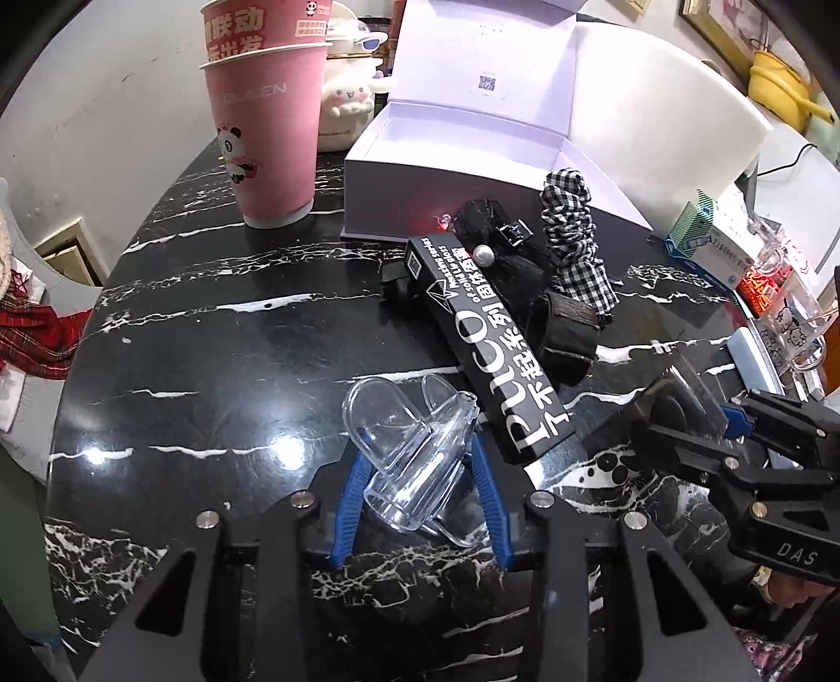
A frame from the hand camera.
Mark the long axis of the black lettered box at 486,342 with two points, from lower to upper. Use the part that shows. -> 544,455 and 422,232
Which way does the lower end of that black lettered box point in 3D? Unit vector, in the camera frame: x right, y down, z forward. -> x=0.40, y=0.84, z=-0.36
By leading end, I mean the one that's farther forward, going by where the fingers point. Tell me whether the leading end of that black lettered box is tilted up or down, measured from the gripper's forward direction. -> Up
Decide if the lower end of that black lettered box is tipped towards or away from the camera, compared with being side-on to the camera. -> Towards the camera
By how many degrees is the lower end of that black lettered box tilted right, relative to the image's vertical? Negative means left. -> 29
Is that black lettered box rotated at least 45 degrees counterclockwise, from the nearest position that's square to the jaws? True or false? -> False
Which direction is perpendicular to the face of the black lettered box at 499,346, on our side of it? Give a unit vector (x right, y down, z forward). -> x=0.16, y=-0.45, z=-0.88
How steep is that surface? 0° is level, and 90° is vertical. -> 11 degrees
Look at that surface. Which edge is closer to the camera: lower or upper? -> The lower edge
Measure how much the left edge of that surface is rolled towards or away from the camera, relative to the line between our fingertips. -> Towards the camera by 8 degrees
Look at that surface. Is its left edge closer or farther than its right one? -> Closer
